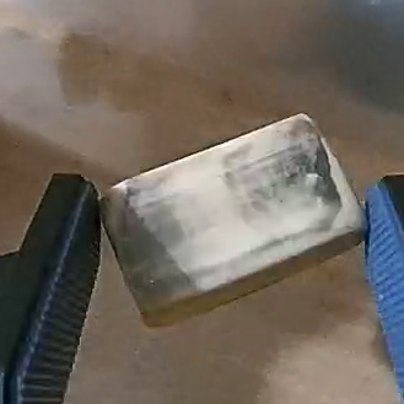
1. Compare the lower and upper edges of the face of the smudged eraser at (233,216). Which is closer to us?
The lower edge
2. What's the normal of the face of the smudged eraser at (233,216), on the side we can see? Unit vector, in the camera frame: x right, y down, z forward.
(-0.02, -0.40, -0.91)
